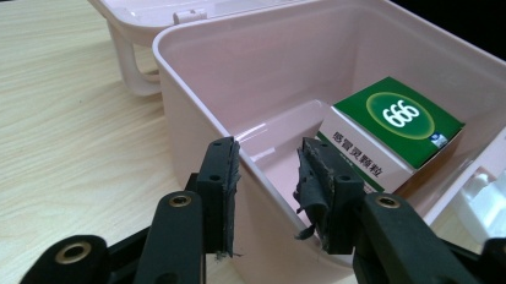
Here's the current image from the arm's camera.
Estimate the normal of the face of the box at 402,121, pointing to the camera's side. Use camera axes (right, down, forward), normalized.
[0.11, -0.64, -0.76]
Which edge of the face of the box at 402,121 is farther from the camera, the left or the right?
Right
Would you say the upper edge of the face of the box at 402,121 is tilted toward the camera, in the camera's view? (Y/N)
N
